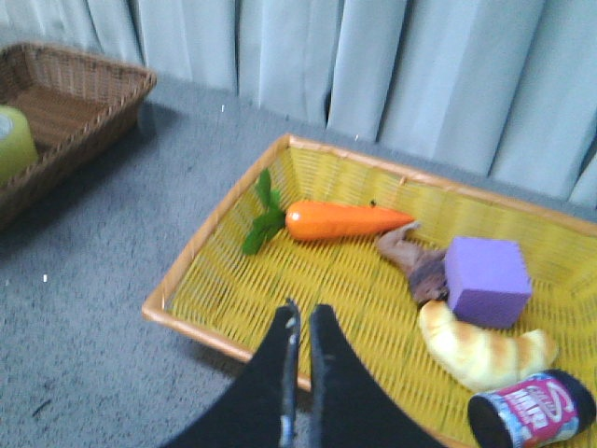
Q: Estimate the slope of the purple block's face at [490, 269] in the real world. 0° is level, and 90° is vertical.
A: 3°
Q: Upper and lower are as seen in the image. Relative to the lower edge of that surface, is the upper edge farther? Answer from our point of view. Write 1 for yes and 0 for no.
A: 1
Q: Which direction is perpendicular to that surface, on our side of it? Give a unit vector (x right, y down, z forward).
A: [0.03, -0.70, -0.71]
